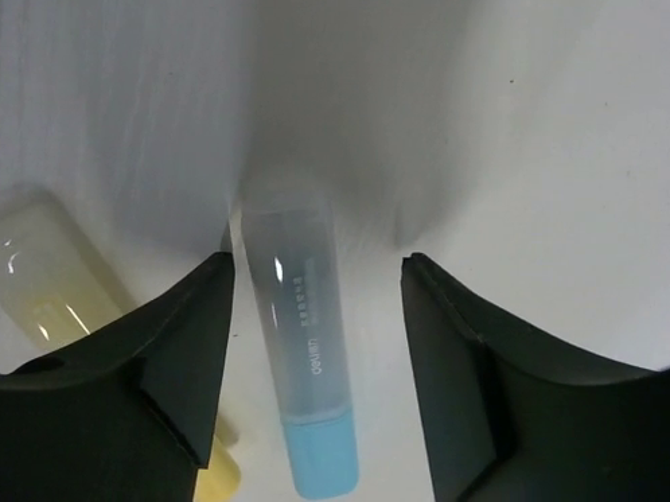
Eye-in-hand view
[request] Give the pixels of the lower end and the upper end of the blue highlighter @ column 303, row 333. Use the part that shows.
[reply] column 330, row 497 and column 280, row 189
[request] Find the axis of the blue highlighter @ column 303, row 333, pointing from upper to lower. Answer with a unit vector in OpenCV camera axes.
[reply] [0.11, 0.87, 0.48]
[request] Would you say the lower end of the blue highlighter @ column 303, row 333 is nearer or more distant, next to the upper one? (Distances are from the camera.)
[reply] More distant
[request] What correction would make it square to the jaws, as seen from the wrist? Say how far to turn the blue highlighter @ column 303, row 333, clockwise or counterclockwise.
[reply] Turn it 7 degrees clockwise
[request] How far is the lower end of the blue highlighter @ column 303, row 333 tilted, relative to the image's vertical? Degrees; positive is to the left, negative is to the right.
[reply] -9
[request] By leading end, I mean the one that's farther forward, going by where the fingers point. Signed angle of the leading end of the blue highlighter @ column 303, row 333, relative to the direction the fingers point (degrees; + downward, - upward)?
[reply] -63
